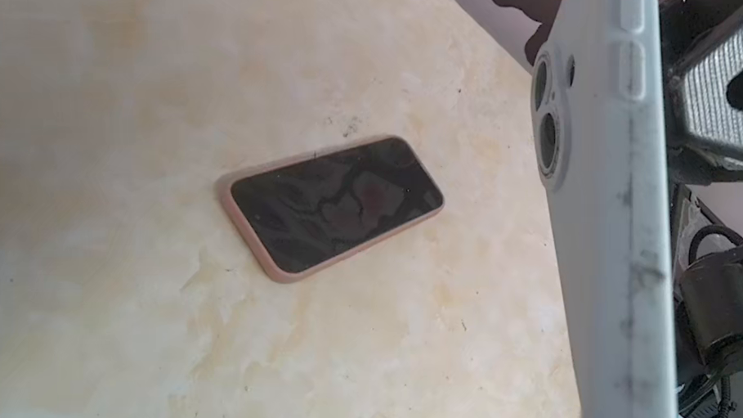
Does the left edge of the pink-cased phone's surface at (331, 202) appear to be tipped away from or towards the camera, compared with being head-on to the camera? towards
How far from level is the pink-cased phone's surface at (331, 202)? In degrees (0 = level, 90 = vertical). 1°
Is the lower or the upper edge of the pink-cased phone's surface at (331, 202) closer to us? lower
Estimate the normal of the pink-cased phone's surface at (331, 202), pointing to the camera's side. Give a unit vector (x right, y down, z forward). x=0.41, y=-0.52, z=-0.75
